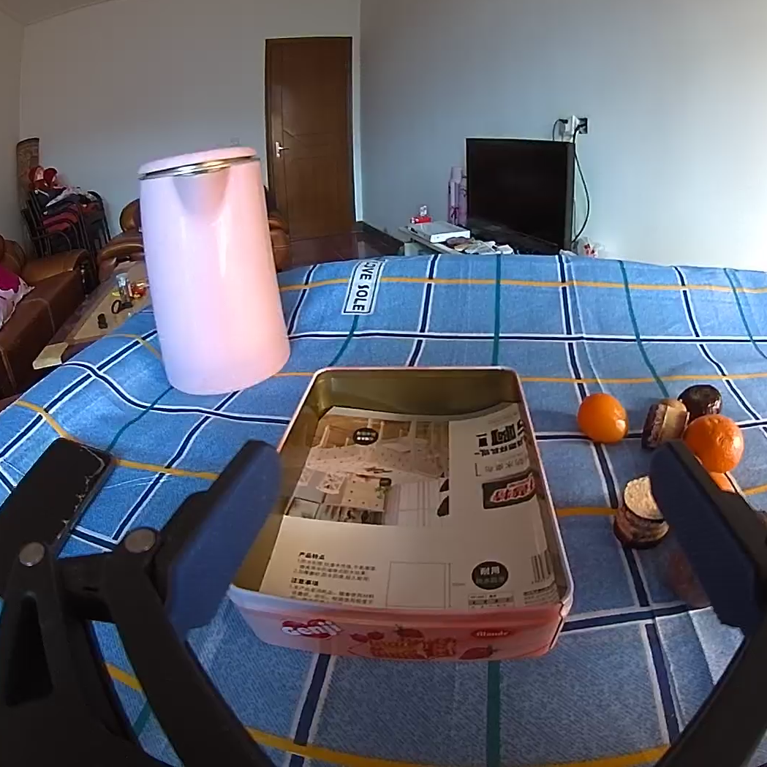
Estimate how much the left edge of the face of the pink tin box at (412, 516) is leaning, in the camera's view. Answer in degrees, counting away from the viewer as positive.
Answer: 5
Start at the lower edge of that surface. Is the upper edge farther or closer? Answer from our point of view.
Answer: farther
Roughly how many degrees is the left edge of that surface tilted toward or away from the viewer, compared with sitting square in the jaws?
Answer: away from the viewer by 1 deg
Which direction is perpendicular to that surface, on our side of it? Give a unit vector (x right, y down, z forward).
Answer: x=-0.09, y=-0.85, z=-0.52
